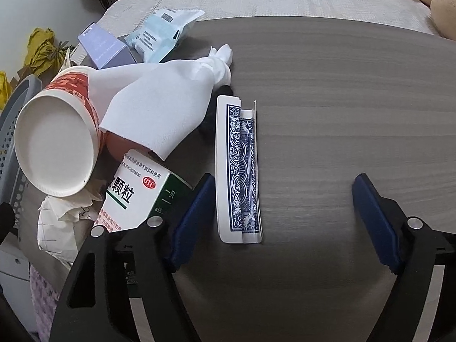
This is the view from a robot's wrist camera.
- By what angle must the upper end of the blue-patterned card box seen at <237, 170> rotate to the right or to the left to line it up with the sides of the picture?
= turn it right by 3°
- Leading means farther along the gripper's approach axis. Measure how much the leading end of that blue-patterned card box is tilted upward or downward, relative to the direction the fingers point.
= up by 51°
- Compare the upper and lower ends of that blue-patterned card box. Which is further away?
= upper
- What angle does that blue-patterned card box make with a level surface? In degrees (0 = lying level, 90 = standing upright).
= 8°
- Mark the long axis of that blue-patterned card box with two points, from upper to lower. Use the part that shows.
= <236, 95> and <243, 244>
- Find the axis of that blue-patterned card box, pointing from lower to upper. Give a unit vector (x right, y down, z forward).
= x=-0.02, y=-0.97, z=0.23
